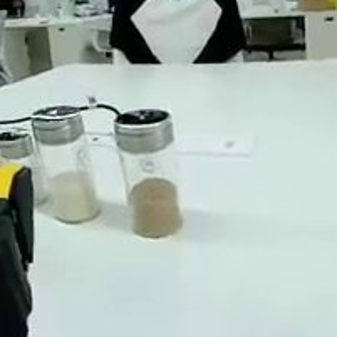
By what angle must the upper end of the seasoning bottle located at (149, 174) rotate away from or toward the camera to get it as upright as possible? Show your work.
Ends: upper (141, 110); lower (159, 237)
Axis, lower to upper (right, down, forward): (-0.09, -0.87, -0.49)
Up: (-0.10, -0.88, -0.47)
Result: Turn it away from the camera by 1 deg
